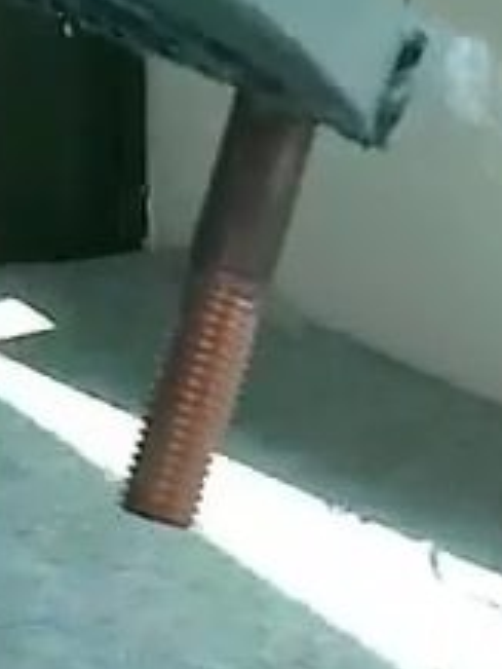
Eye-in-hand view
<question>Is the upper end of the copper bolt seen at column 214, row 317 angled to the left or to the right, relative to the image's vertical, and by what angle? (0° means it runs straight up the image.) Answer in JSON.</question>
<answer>{"direction": "right", "degrees": 16}</answer>
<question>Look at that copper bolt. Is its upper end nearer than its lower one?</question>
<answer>No.</answer>
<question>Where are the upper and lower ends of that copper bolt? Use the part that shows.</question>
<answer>column 275, row 103 and column 157, row 520</answer>
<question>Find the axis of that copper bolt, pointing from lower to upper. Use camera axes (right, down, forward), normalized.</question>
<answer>(0.29, -0.94, 0.16)</answer>
